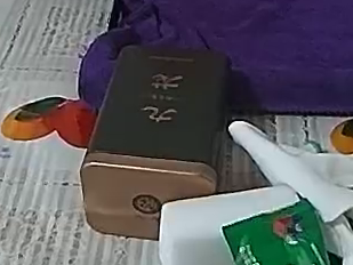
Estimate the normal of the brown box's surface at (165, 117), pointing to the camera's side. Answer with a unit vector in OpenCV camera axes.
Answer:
(0.00, -0.73, -0.68)
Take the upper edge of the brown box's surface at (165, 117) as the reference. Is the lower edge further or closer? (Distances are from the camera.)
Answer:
closer
